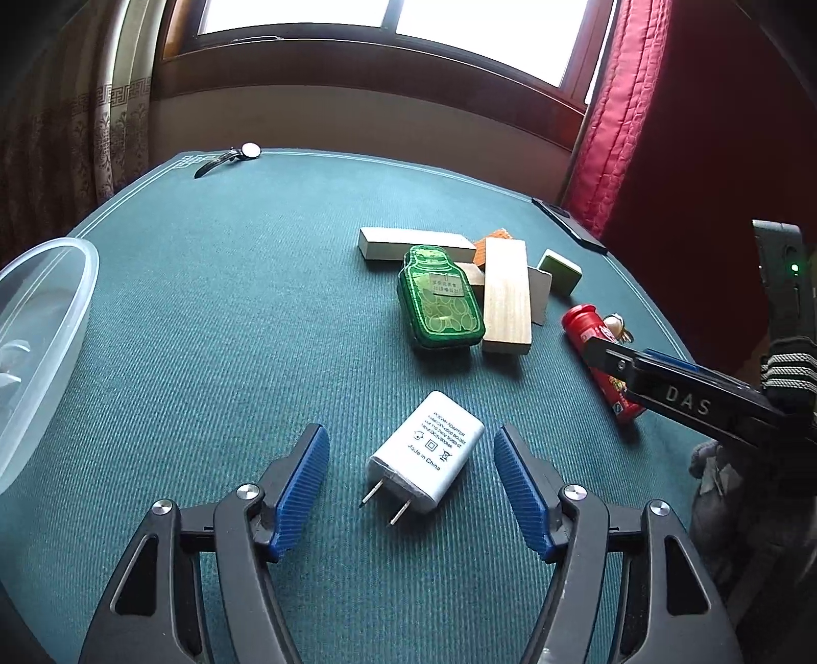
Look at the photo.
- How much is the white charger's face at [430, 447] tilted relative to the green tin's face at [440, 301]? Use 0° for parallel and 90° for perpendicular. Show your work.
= Normal (right, down, forward): (0.25, -0.70, -0.67)
Other normal: (0.30, -0.44, -0.84)
Result: 18°
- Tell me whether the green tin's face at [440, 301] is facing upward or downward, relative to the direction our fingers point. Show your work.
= Normal (right, down, forward): (0.30, -0.44, -0.84)
Fingers: (-0.01, -0.22, 0.97)
Result: upward
